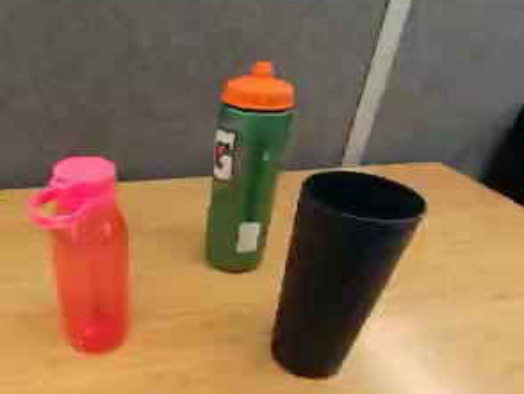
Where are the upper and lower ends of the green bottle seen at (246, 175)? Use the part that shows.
(260, 61) and (234, 273)

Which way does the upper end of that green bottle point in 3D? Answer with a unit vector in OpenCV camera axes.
x=0.12, y=-0.93, z=-0.36

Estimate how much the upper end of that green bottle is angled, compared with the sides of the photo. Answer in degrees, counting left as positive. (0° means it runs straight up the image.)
-7

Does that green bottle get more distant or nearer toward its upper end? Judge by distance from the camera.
nearer

